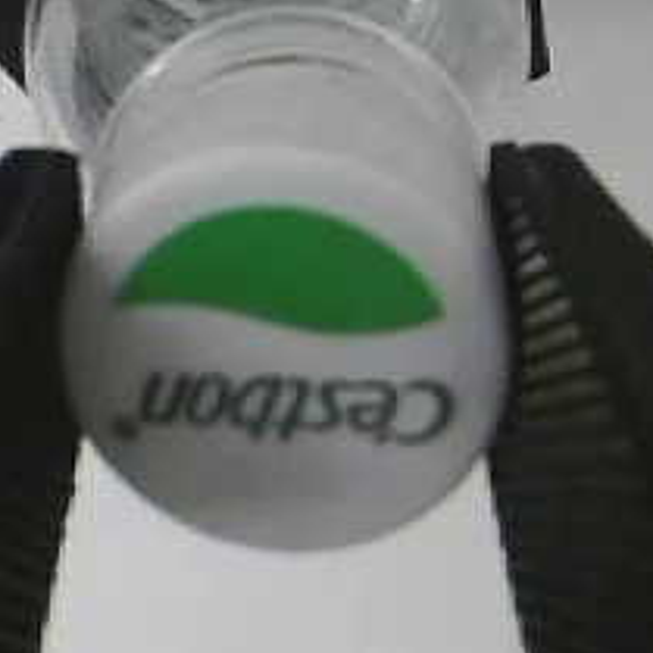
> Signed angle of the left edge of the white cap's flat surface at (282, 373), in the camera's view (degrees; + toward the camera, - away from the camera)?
-6
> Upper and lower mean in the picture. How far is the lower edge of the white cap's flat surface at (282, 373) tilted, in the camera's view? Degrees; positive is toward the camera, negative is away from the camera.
-31
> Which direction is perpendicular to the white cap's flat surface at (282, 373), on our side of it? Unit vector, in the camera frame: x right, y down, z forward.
(-0.06, 0.49, -0.87)
